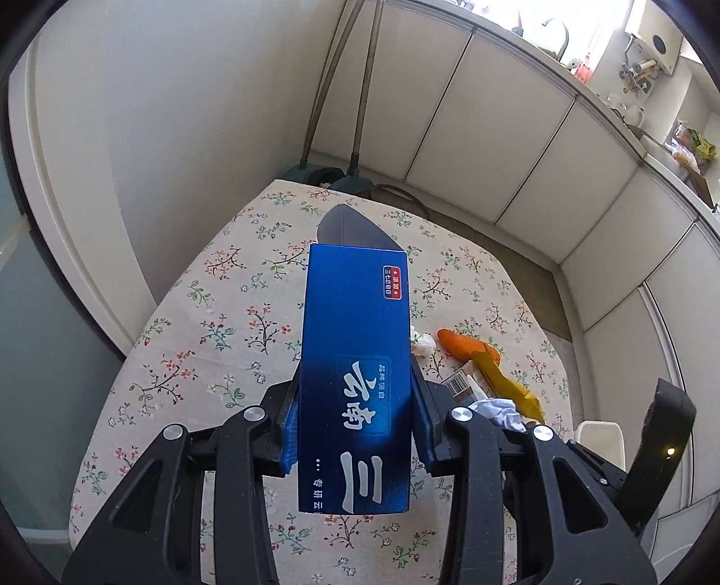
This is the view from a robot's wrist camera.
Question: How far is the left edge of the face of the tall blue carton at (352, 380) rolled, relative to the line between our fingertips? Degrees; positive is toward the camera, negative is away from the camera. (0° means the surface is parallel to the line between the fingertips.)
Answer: 6

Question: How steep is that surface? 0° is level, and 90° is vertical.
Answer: 20°

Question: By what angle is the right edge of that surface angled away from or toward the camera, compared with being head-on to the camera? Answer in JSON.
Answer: {"direction": "away", "degrees": 6}

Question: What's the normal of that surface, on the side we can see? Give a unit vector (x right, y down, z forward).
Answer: x=0.13, y=-0.33, z=-0.94

